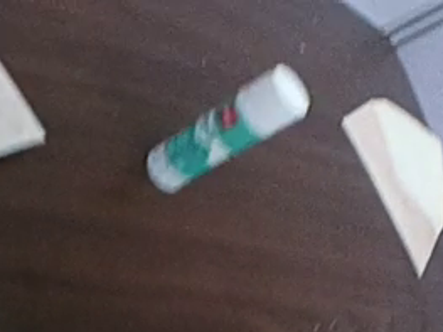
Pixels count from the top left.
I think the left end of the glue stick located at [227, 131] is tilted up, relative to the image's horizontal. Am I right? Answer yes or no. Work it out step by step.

Ends: left [152, 180]; right [304, 85]
Result: no

